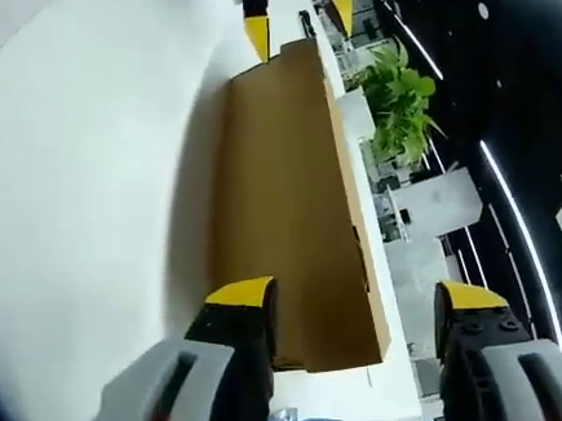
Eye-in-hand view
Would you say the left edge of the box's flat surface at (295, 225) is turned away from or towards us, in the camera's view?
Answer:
Away from us
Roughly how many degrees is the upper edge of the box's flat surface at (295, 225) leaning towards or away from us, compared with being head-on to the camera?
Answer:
Away from us by 20°
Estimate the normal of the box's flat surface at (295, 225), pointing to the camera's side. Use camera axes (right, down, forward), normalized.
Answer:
x=-0.54, y=-0.35, z=-0.77
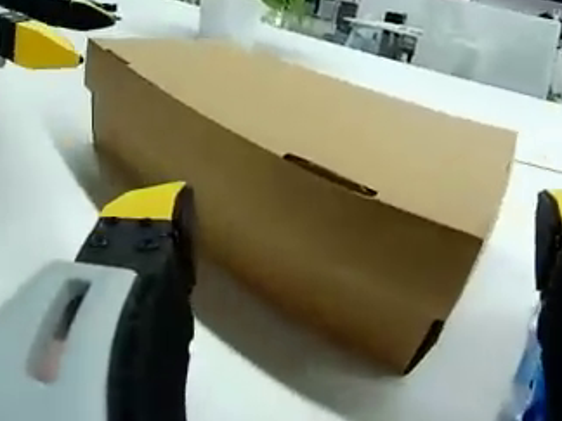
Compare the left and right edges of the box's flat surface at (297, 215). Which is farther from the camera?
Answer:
The left edge
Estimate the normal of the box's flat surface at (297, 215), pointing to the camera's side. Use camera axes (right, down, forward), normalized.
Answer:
x=-0.64, y=0.41, z=-0.65
